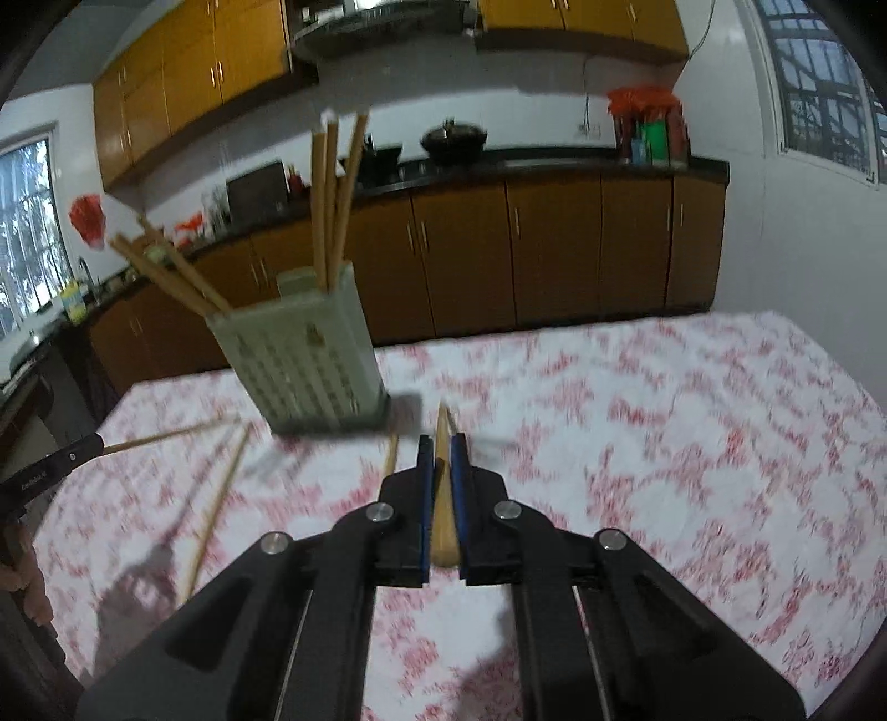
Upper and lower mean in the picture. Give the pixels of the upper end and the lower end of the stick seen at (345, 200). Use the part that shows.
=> (363, 113) and (333, 289)
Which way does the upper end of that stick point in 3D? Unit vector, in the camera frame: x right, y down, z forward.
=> (0.28, -0.69, -0.66)
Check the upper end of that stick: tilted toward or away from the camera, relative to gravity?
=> Toward the camera
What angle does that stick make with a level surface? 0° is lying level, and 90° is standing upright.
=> 64°
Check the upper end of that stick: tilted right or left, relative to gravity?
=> Right
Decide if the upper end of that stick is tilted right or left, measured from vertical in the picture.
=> Right
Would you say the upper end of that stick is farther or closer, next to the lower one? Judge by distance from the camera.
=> Closer
